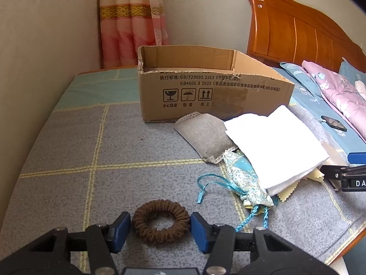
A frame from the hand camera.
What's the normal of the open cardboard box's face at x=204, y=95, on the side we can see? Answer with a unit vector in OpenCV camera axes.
[0.21, 0.61, -0.77]
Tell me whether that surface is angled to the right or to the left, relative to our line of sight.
To the right
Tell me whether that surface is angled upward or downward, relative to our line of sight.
Downward
